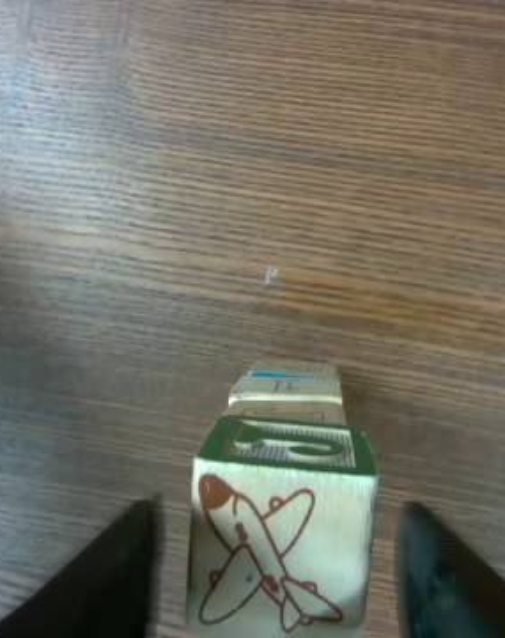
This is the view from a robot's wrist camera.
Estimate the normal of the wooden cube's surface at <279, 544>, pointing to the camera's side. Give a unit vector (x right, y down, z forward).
x=-0.09, y=0.02, z=-1.00
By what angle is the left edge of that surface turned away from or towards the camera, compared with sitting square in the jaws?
away by 2°
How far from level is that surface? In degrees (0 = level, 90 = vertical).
4°
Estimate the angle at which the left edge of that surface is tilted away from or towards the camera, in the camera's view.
away by 3°
